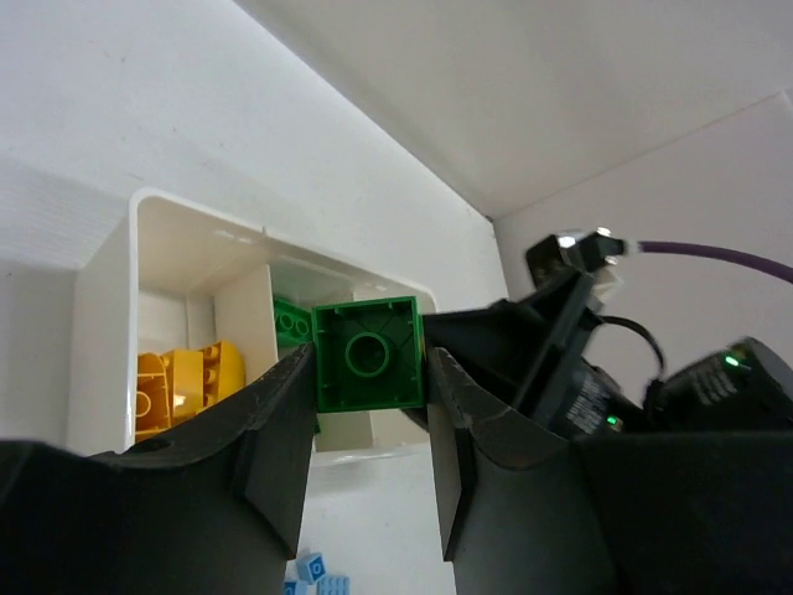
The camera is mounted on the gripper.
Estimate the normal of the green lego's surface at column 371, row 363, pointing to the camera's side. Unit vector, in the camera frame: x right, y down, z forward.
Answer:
(-0.12, -0.16, -0.98)
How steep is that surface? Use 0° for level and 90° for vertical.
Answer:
63°
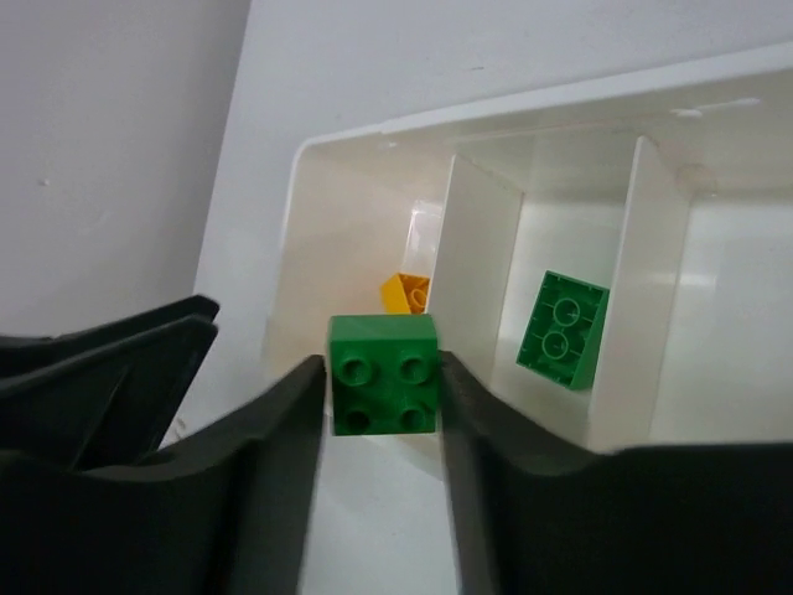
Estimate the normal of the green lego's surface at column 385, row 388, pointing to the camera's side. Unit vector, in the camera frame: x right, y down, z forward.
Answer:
(0.05, 0.26, -0.96)
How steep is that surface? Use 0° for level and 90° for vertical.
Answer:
54°
